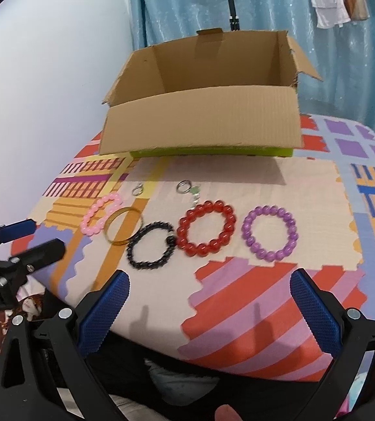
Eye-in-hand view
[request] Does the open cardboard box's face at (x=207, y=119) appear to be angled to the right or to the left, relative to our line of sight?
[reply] To the left.
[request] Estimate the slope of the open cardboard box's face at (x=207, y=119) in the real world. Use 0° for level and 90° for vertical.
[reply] 38°.
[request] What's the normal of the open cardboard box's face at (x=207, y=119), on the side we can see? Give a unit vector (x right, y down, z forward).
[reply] (-0.36, -0.04, -0.93)
